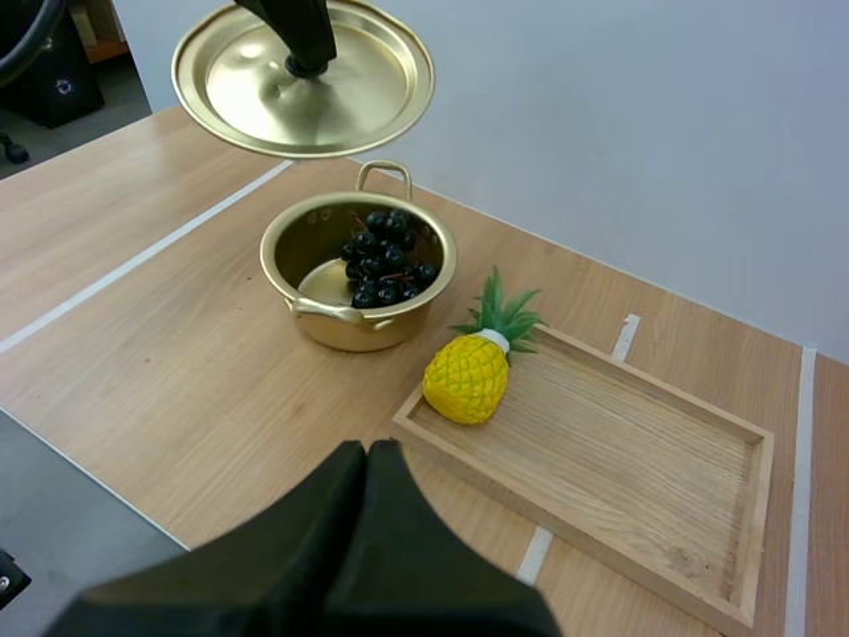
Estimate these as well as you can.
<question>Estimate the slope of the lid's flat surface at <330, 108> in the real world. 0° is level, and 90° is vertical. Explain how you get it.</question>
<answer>Normal (right, down, forward): x=0.18, y=-0.45, z=-0.88
Up: x=0.09, y=-0.67, z=-0.73
Result: 16 degrees</answer>
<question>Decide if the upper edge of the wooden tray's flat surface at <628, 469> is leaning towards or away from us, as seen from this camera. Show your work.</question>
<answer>Normal (right, down, forward): x=0.09, y=-0.67, z=-0.74
Result: away</answer>
